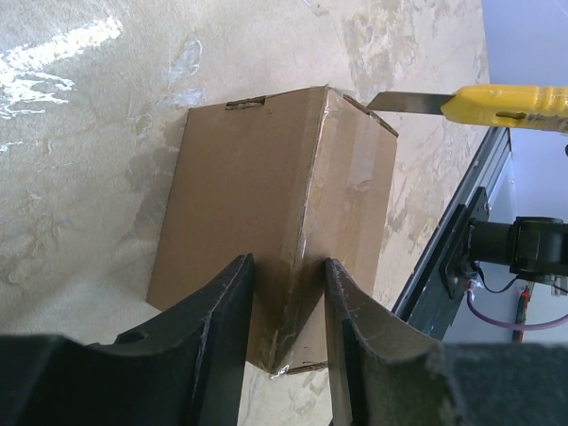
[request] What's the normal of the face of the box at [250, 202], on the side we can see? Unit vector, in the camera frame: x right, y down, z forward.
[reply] x=-0.69, y=-0.18, z=-0.70
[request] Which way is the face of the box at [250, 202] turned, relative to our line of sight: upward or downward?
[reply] up
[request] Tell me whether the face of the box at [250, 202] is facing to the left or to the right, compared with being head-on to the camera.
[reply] left
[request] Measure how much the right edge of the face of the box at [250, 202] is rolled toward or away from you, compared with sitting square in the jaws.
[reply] 41 degrees toward
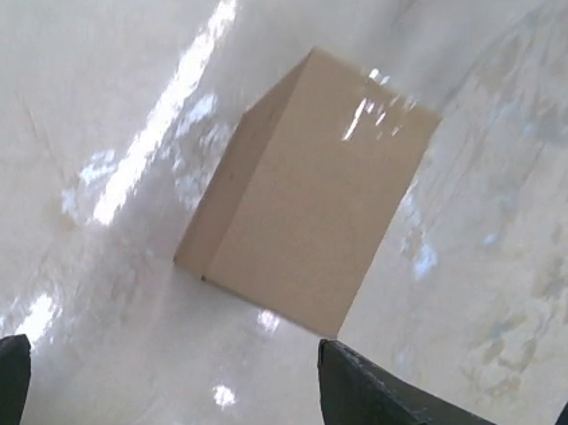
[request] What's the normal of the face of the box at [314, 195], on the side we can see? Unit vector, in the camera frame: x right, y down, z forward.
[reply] x=0.31, y=-0.08, z=-0.95
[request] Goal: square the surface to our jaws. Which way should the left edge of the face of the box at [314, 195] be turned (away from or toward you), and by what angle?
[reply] turn it 8 degrees away from me
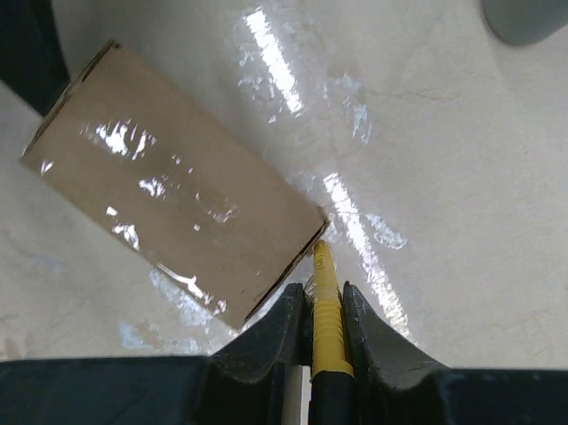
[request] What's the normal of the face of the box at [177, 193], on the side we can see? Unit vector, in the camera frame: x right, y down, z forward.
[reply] x=-0.05, y=0.03, z=-1.00
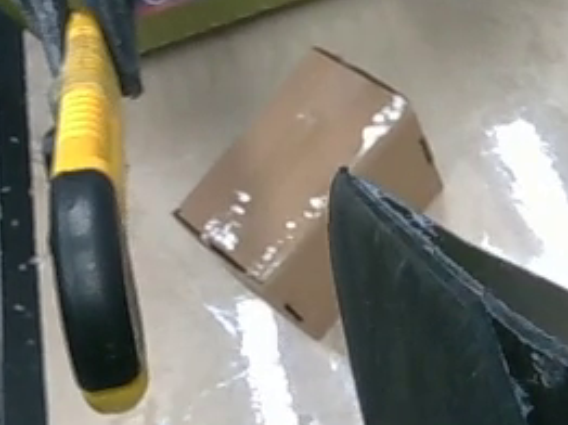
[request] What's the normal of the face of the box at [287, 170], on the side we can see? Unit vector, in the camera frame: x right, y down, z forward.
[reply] x=-0.30, y=-0.37, z=-0.88
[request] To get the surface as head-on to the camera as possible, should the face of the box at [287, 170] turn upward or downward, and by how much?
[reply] turn it 26 degrees down
